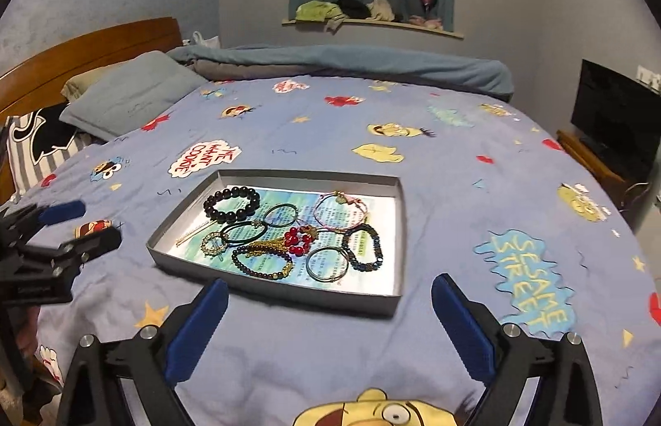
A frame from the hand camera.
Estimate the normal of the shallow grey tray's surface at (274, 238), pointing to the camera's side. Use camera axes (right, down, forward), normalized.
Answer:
x=-0.04, y=-0.77, z=-0.63
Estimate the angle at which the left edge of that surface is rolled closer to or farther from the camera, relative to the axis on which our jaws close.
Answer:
3 deg farther
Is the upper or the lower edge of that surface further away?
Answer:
upper
